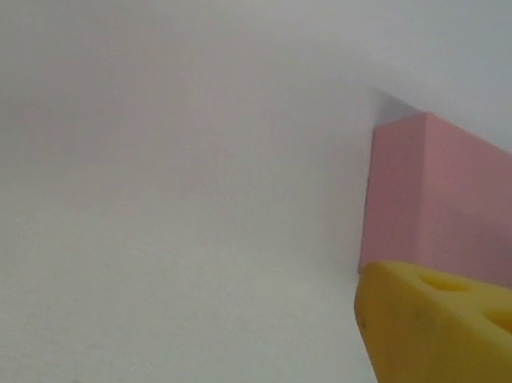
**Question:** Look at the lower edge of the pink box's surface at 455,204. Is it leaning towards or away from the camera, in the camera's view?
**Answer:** towards

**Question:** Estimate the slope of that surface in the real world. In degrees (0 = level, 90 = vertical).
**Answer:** 2°

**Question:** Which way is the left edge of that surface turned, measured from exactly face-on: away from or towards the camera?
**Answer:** towards

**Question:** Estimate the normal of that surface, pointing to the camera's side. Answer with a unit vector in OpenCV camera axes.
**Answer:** [0.56, -0.12, -0.82]

